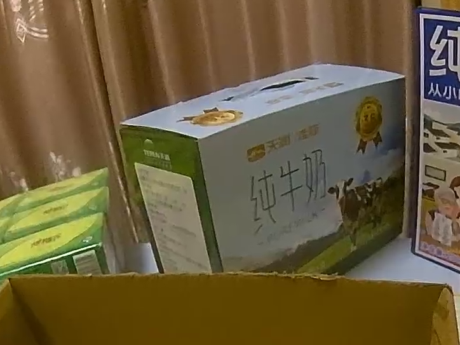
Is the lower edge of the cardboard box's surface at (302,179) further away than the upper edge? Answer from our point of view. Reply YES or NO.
YES
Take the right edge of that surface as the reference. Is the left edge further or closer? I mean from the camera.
closer
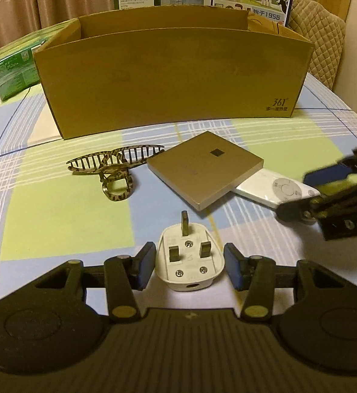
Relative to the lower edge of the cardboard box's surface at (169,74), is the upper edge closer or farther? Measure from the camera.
closer
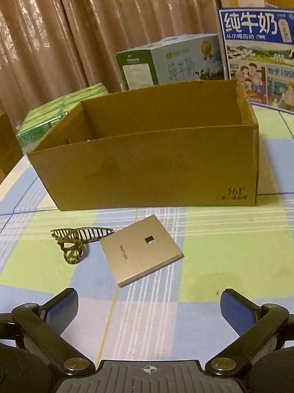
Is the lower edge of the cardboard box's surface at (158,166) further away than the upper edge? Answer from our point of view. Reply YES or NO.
YES
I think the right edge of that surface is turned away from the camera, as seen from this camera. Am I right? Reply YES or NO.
NO
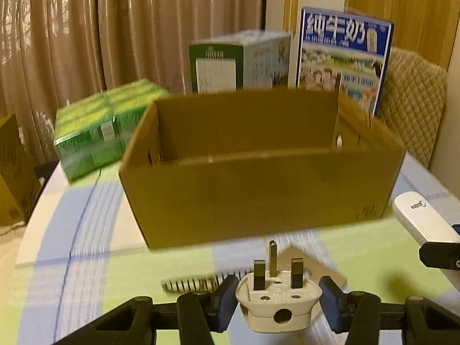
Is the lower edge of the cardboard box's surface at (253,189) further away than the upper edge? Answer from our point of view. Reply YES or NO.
YES
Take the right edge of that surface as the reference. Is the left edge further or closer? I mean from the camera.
closer
